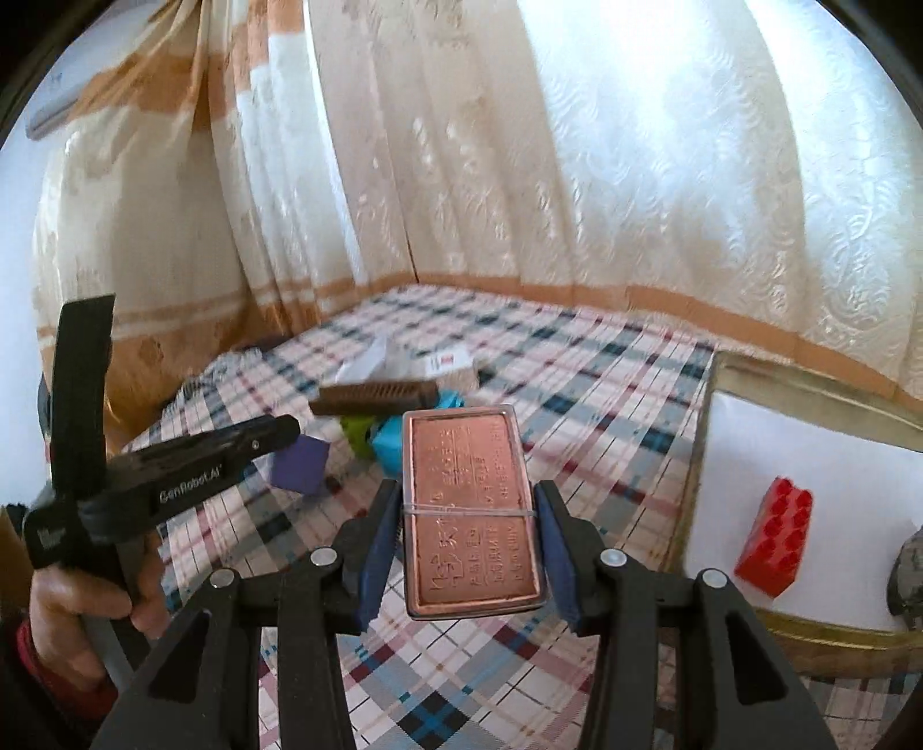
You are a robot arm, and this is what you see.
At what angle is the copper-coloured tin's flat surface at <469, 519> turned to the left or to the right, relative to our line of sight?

0 deg

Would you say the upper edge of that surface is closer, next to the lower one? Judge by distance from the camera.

no

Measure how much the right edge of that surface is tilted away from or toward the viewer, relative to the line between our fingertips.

toward by 1 deg

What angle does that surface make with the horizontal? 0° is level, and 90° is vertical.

19 deg

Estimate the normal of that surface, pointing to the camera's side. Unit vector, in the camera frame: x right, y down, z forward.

(-0.02, -0.67, -0.74)

